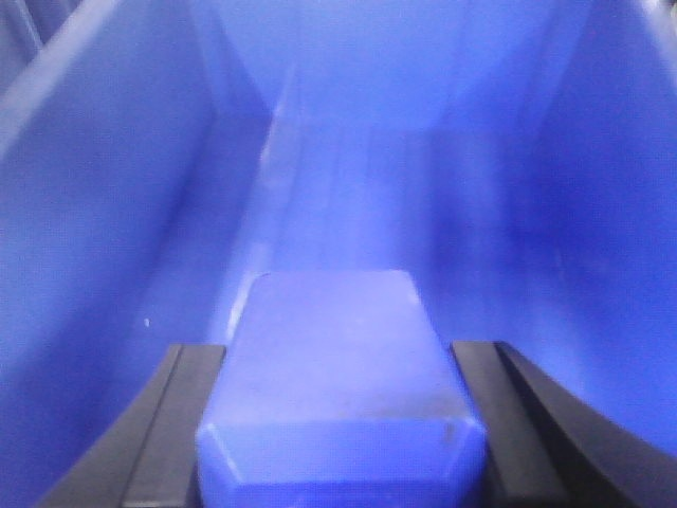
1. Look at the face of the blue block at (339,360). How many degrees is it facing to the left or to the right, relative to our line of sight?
1 degree left
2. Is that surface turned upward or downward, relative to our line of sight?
up
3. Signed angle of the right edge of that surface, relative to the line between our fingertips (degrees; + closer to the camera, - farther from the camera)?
2
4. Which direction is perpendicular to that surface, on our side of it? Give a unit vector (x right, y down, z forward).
x=-0.01, y=-0.91, z=-0.41
